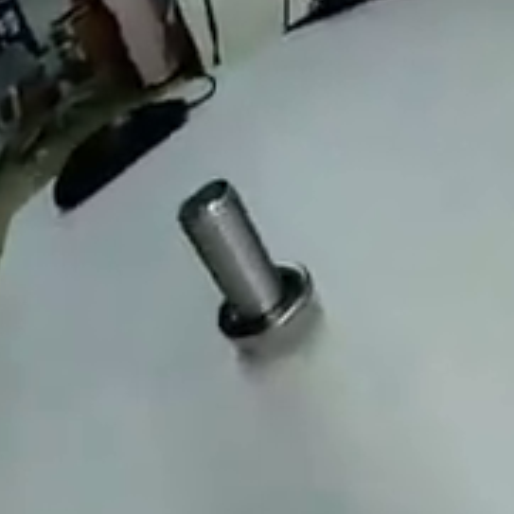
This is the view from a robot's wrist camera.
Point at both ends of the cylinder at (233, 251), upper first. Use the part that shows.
(199, 189) and (268, 313)
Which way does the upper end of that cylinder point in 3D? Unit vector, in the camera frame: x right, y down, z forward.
[-0.42, -0.73, -0.53]
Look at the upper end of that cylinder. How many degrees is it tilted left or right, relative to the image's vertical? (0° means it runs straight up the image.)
left by 29°
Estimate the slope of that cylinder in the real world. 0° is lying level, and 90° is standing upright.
89°
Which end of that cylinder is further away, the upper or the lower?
lower
